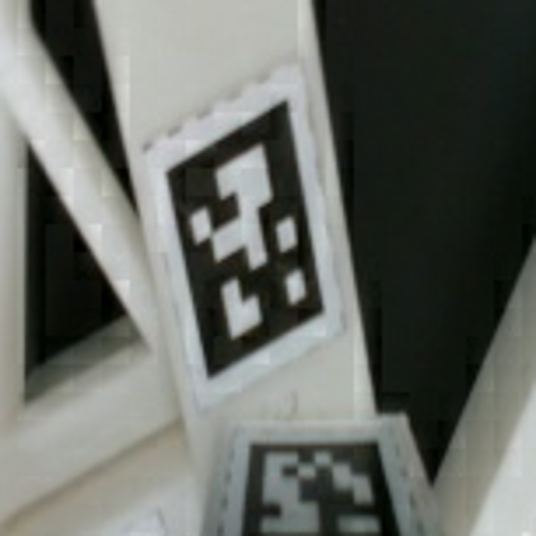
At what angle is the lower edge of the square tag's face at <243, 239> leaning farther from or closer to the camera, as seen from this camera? farther by 7°
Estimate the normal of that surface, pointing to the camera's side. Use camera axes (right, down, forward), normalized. (-0.01, 0.14, -0.99)
